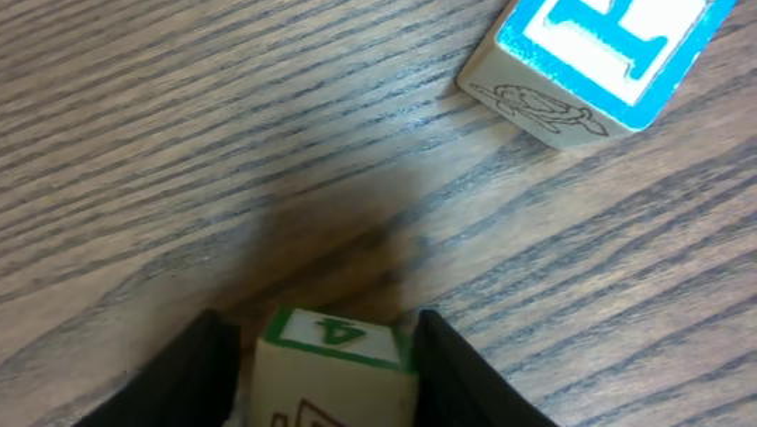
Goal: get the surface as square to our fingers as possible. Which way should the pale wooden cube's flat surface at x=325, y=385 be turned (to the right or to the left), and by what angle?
turn it right by 7°
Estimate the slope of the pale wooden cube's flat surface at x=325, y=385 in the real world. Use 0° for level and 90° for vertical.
1°
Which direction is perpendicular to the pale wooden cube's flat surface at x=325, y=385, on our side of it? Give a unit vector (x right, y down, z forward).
(0.05, 0.00, -1.00)
